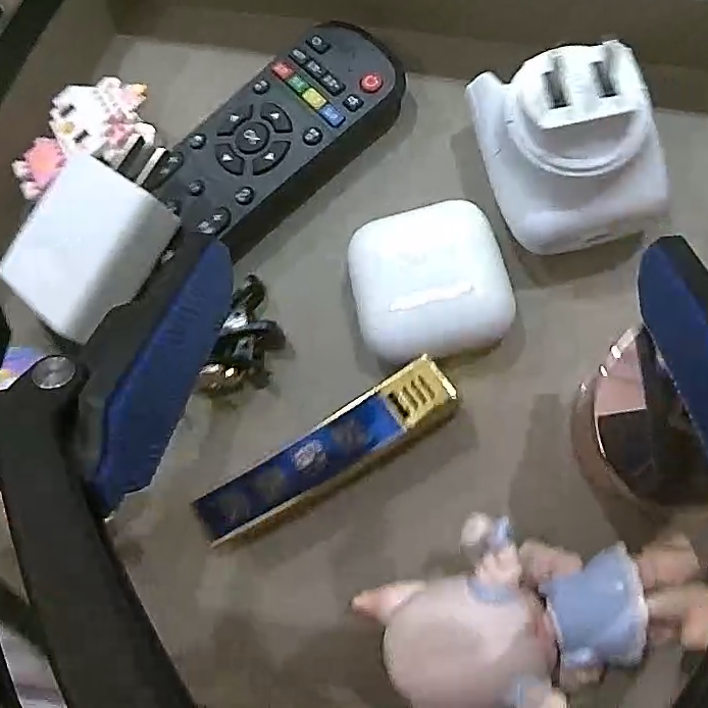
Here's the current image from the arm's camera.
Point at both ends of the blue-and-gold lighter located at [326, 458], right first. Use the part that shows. [446, 374] and [203, 532]
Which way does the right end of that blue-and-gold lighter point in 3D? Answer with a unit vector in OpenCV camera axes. [0.81, -0.59, -0.07]
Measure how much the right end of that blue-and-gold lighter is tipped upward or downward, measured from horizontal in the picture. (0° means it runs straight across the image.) up by 33°
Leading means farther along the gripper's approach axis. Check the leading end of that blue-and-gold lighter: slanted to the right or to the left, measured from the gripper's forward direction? right
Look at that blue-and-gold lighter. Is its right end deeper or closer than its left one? closer
